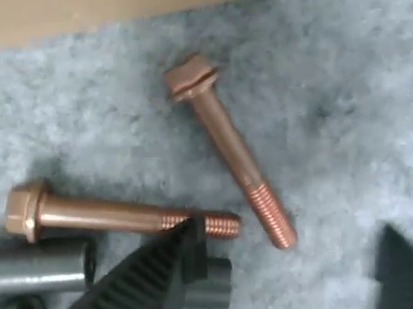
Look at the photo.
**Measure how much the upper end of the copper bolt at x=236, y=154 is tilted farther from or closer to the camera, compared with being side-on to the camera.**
12 degrees closer to the camera

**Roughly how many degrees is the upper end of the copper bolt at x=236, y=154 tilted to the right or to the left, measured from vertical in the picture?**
30 degrees to the left

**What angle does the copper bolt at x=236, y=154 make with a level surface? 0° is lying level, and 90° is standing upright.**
0 degrees

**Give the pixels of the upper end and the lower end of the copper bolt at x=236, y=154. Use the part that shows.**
x=183, y=62 and x=290, y=246

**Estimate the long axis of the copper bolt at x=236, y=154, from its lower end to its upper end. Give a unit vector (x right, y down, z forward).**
[-0.51, -0.85, -0.16]

